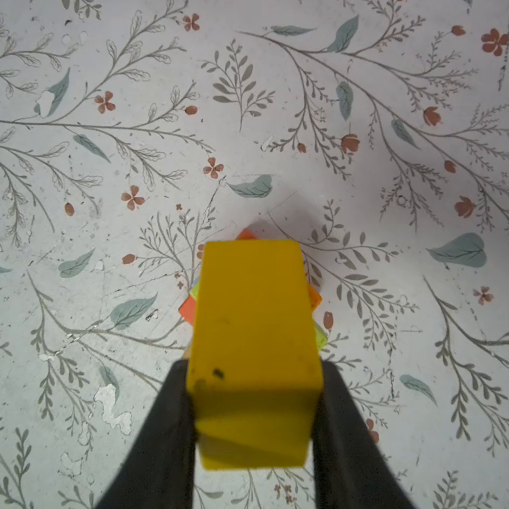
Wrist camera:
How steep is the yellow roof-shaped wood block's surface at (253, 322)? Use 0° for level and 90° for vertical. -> 49 deg
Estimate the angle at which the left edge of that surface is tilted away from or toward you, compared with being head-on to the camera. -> 0 deg
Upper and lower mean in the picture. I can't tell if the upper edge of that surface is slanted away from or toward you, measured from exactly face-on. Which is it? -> away from me
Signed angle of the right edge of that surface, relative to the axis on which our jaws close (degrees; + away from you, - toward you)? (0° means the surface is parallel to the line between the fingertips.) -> 0
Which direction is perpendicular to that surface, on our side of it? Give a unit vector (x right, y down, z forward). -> [0.00, -0.69, -0.73]
